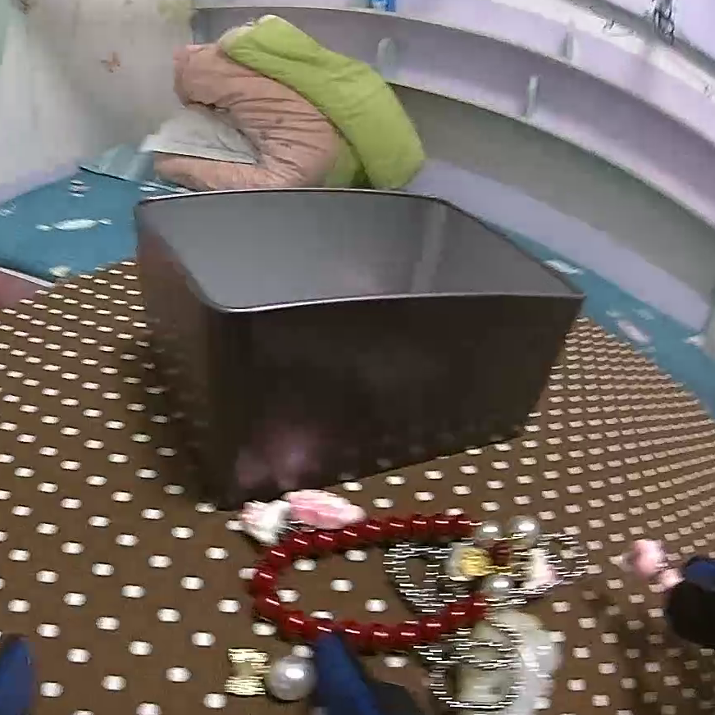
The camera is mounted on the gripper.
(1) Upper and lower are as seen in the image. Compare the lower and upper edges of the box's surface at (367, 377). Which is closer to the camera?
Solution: Upper
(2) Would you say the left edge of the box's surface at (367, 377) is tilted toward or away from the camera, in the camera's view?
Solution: Toward
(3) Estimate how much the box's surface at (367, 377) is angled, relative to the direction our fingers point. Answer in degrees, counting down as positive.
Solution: 36
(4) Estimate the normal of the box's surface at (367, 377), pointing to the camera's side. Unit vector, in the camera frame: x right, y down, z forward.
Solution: x=0.49, y=0.56, z=-0.67
